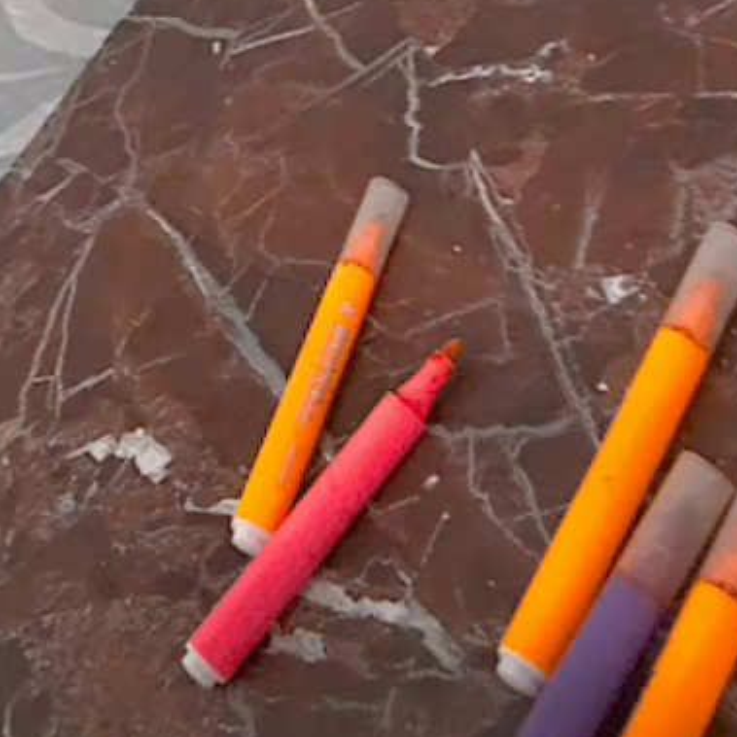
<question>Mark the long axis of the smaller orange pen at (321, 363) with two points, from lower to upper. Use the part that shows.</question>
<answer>(245, 552) and (393, 183)</answer>
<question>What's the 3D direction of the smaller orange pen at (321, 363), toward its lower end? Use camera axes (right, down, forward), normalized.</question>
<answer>[-0.35, 0.83, -0.43]</answer>
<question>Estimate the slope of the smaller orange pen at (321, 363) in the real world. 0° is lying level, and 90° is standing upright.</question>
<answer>1°.</answer>
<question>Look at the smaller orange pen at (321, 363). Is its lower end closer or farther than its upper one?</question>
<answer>Closer.</answer>
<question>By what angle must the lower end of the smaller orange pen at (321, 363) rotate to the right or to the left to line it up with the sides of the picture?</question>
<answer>Turn it 22° right.</answer>
